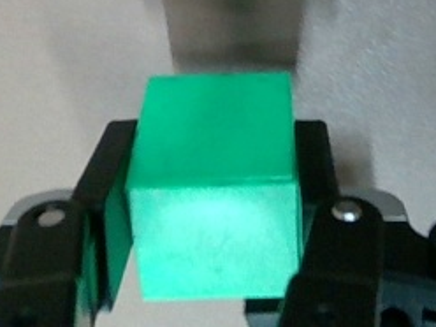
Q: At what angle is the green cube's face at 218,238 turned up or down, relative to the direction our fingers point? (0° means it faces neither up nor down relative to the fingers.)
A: Down by 14 degrees
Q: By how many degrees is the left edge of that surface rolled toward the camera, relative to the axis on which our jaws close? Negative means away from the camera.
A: -1
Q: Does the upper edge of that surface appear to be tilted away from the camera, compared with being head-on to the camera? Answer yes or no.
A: No
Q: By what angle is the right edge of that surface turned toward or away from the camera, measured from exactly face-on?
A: Toward by 4 degrees
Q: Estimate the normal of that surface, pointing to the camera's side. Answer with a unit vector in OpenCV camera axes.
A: (-0.05, 0.66, -0.75)
